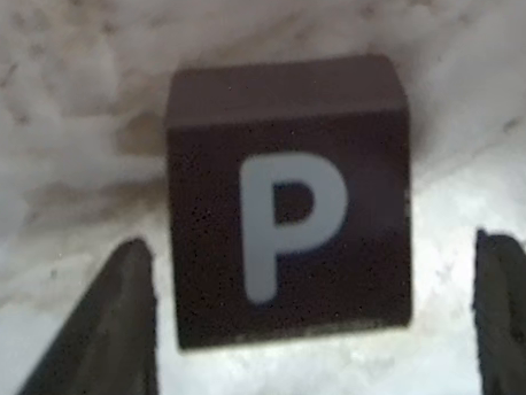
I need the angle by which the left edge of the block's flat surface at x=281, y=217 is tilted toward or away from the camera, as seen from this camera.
4 degrees toward
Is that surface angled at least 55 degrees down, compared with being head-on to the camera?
No
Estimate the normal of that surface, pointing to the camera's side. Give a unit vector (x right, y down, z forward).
(0.04, 0.52, -0.85)
